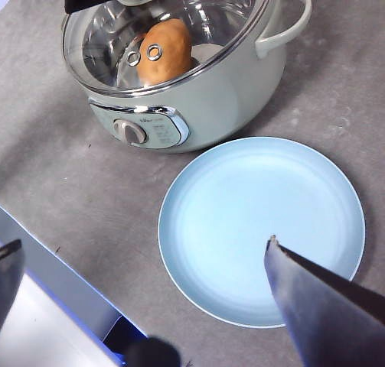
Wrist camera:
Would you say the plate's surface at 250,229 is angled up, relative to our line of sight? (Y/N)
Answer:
Y
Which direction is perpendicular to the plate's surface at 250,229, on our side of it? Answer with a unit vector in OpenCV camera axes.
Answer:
x=-0.26, y=-0.41, z=-0.88
